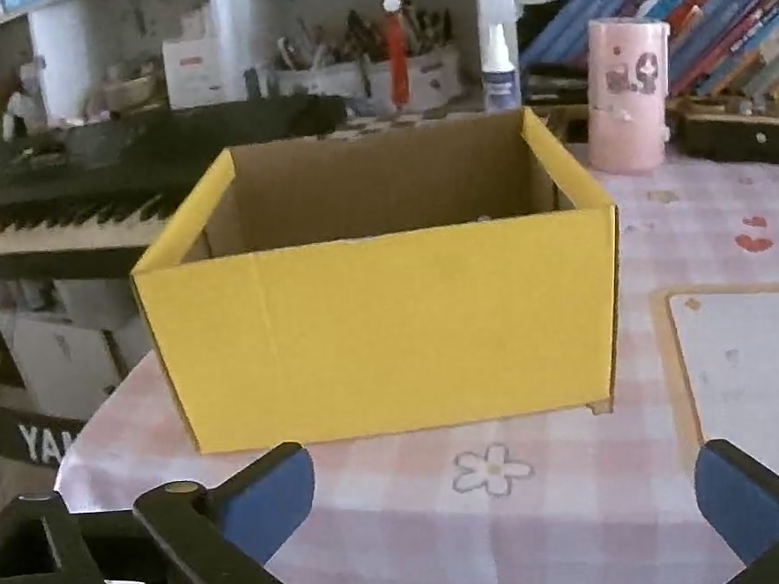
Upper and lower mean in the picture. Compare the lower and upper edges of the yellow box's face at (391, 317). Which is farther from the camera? lower
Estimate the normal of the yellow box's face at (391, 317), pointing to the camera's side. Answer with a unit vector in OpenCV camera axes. x=0.02, y=0.49, z=-0.87
